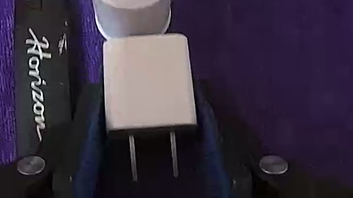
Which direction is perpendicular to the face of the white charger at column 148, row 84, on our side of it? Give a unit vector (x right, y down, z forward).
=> x=0.08, y=-0.27, z=-0.96
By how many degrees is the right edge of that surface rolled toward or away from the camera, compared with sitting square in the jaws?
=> 0 degrees
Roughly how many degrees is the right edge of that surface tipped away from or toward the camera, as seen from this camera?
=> 1 degree away
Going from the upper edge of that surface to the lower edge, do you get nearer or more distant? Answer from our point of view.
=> nearer
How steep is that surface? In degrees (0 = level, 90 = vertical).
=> 2 degrees
